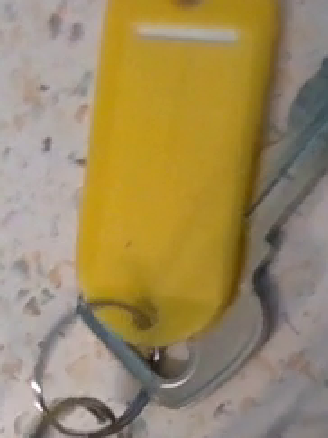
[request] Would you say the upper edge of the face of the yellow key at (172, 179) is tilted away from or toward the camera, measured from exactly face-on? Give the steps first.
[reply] Normal (right, down, forward): [-0.45, -0.14, -0.88]
Result: away from the camera
